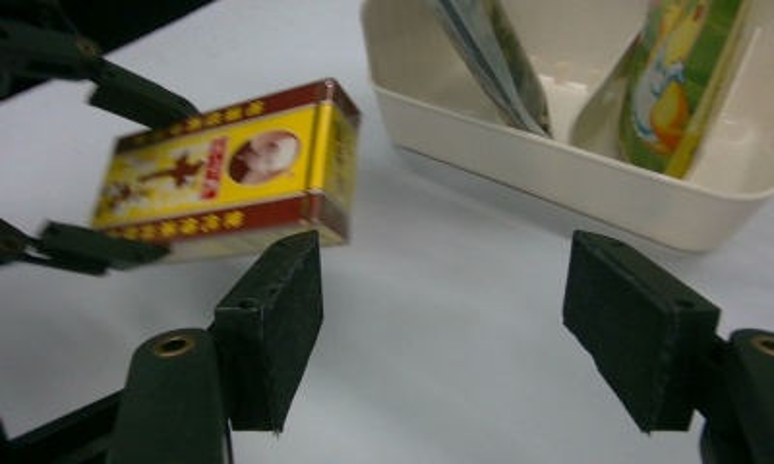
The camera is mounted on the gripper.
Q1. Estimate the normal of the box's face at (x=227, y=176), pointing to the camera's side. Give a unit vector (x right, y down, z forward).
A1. x=-0.40, y=-0.33, z=-0.86

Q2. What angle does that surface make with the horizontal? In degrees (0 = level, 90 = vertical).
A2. 24°

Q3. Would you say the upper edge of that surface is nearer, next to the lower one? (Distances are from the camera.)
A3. No

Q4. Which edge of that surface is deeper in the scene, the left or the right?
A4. Left

